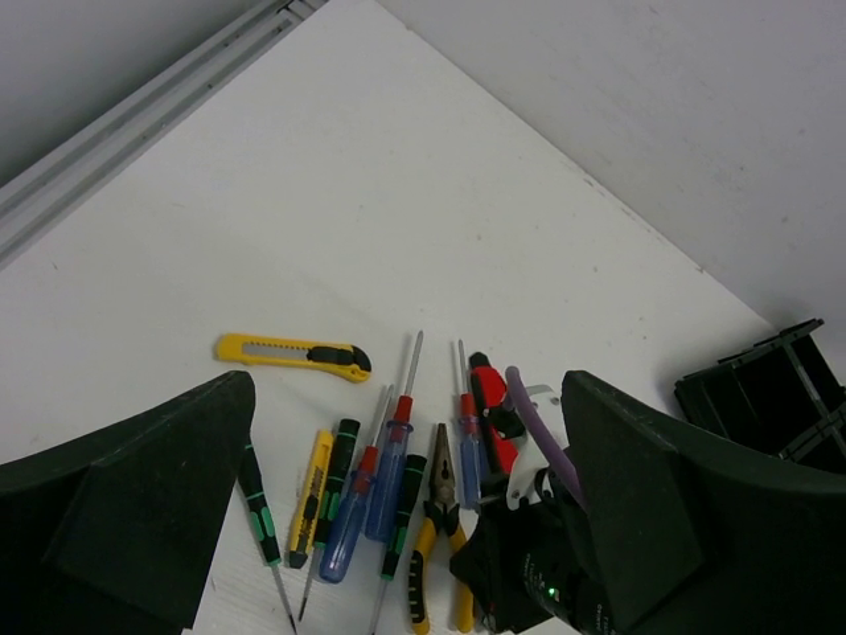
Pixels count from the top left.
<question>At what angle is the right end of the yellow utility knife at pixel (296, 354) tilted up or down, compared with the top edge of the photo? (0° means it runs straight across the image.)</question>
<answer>7 deg down</answer>
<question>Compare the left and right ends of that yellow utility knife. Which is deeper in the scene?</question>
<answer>the right end</answer>
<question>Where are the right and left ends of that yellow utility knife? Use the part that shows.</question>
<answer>(372, 363) and (216, 344)</answer>
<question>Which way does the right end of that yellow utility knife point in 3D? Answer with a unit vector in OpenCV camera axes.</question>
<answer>x=0.91, y=0.15, z=0.40</answer>
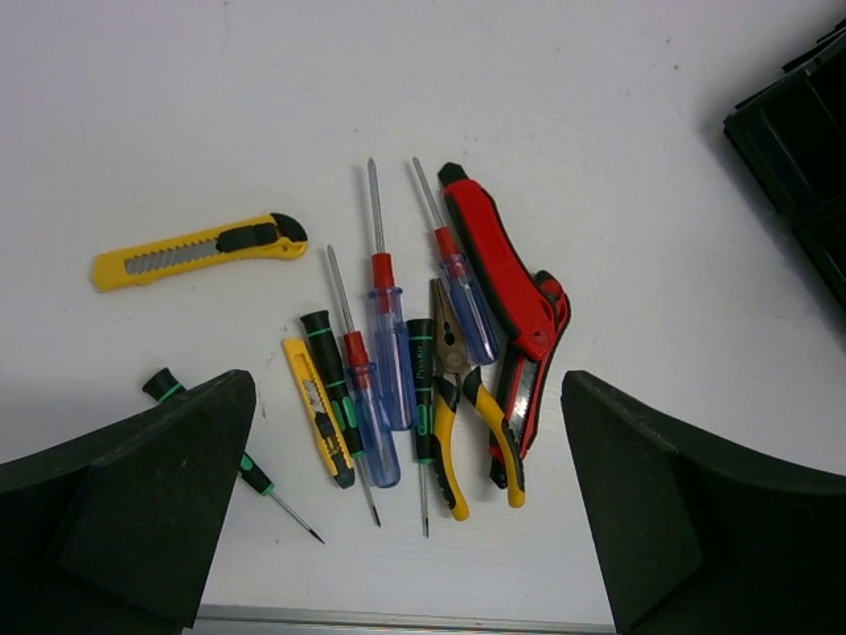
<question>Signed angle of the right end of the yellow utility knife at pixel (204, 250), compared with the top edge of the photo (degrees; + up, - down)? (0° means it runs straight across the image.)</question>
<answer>13</answer>
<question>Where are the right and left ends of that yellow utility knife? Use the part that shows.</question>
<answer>(304, 227) and (91, 276)</answer>
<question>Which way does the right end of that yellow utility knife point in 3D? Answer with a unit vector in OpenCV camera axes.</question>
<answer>x=0.91, y=-0.28, z=0.31</answer>
